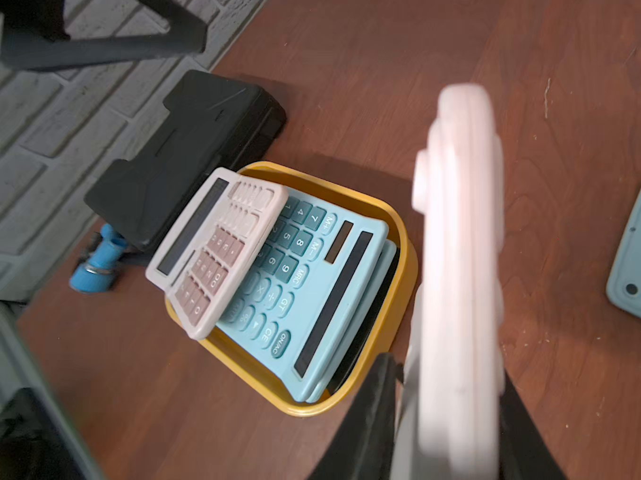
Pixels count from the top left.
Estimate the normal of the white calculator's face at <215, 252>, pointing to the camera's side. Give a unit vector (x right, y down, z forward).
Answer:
[-0.73, -0.39, -0.56]
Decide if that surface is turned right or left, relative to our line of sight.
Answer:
Left
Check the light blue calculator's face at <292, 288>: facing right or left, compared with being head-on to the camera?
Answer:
Left
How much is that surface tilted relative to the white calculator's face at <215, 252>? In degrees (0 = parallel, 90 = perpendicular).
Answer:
14 degrees
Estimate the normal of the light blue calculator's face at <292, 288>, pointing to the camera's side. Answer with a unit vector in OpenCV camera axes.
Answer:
[-0.58, -0.34, -0.74]
